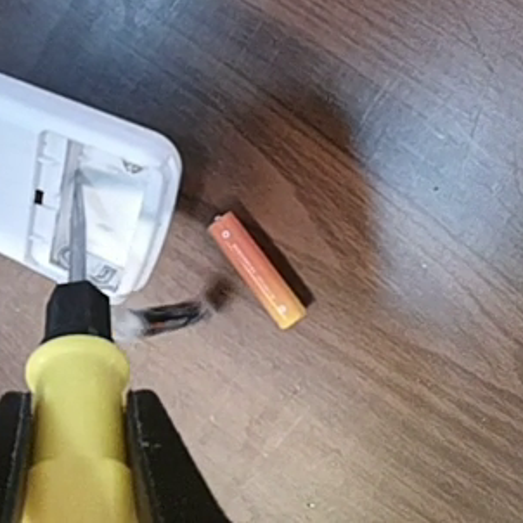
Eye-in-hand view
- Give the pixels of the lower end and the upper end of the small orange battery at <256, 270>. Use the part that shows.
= <296, 322> and <217, 217>
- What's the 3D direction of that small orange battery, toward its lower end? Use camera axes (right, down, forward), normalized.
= [0.61, 0.79, -0.01]
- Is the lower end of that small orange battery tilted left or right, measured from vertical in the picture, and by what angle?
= 37 deg right.
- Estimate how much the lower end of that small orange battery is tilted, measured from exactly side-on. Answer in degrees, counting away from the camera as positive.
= 0
